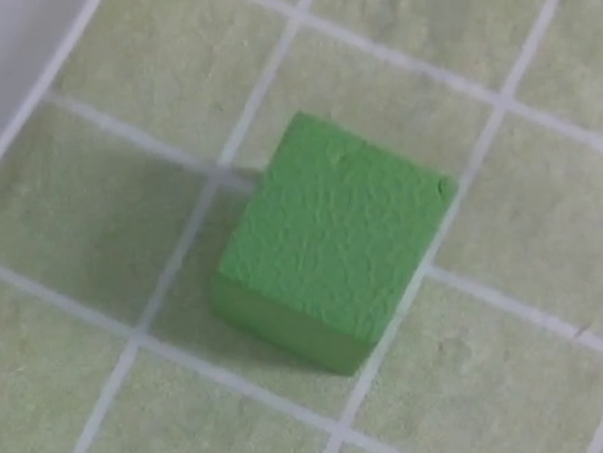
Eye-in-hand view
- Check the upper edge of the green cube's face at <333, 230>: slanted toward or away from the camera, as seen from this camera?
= Away
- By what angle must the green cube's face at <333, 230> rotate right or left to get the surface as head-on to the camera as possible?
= Turn it 9 deg left
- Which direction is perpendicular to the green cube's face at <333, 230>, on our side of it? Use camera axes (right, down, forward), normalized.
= x=0.12, y=-0.32, z=-0.94
